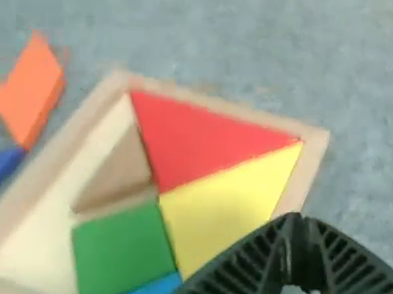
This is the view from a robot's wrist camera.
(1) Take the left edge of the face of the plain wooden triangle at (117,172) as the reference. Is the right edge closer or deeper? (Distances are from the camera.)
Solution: Closer.
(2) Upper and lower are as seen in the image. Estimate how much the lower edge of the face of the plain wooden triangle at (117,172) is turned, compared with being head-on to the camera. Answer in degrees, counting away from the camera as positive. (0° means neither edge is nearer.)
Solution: -41
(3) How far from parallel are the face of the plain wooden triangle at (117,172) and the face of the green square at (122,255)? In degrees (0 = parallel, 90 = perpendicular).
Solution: 10°.
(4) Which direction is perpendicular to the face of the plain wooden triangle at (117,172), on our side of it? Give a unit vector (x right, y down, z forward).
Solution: (-0.28, -0.65, -0.71)
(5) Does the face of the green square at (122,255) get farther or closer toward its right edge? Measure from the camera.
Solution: Closer.
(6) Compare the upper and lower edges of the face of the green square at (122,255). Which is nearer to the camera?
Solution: The lower edge.
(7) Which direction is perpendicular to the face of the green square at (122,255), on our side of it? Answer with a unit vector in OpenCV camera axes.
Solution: (-0.17, -0.56, -0.81)
